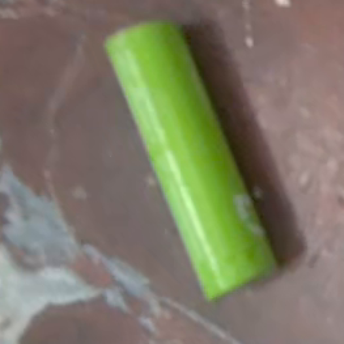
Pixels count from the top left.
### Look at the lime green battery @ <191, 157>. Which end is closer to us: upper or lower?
the lower end

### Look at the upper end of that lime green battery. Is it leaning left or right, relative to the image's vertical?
left

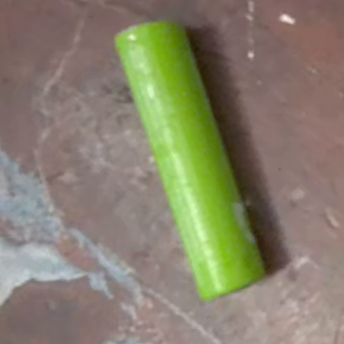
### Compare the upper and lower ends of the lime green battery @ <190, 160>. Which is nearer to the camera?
the lower end

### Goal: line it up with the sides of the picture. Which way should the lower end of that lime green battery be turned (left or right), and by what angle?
turn it 18 degrees left

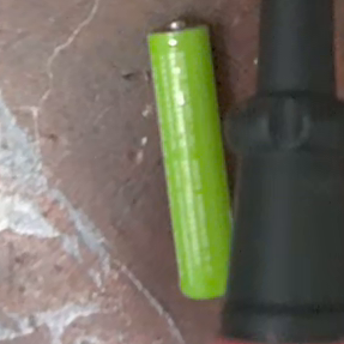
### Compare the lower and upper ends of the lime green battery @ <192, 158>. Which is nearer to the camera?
the upper end

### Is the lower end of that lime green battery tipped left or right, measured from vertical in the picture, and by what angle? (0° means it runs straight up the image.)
8 degrees right

